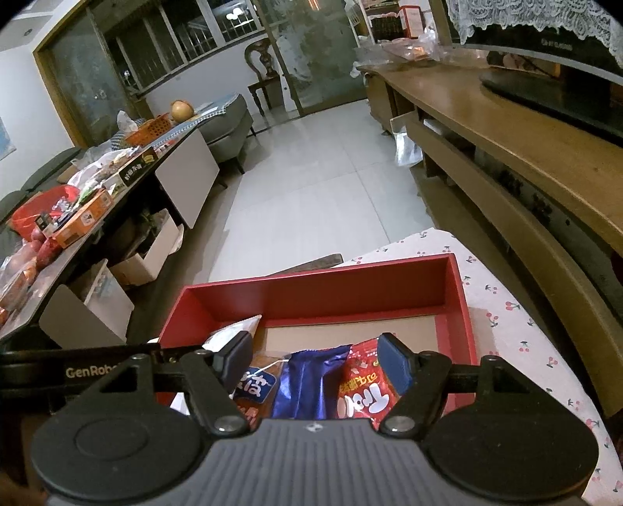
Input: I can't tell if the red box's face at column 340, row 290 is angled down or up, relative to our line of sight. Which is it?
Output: Down.
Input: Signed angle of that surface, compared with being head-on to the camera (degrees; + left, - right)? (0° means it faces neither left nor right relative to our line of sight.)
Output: 8
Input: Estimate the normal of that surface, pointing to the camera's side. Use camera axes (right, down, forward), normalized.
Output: (-0.16, 0.65, -0.74)
